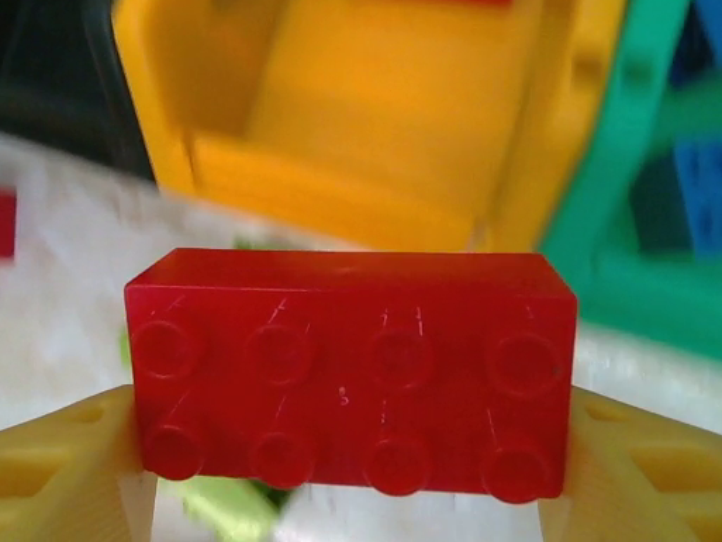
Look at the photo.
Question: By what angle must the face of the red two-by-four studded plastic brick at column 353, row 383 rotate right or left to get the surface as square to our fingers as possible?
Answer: Turn it right by 5°

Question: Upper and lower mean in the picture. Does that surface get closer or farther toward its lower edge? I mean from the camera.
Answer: Farther

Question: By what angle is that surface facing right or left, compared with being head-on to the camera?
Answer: Left by 4°

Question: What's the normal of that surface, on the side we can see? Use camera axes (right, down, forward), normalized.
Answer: x=-0.04, y=0.28, z=-0.96

